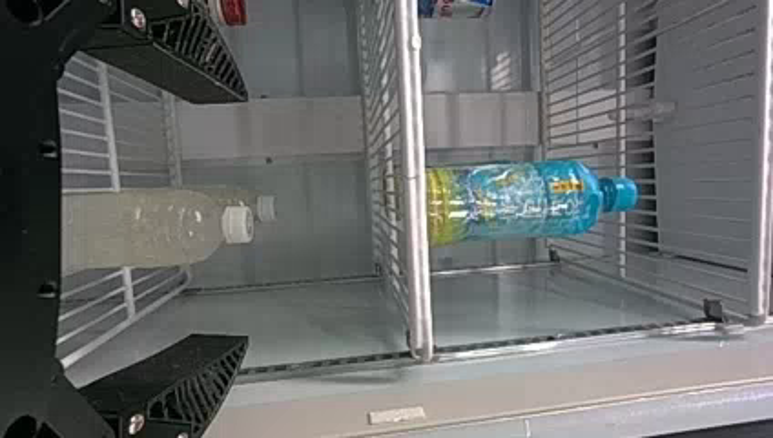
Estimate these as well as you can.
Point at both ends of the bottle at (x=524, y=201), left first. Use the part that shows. (x=427, y=205) and (x=637, y=196)
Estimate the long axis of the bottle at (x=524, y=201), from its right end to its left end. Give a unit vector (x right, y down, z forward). (-0.99, 0.05, -0.14)
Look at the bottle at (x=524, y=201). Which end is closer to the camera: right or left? The left end
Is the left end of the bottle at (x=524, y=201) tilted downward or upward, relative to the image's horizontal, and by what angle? Downward by 3°
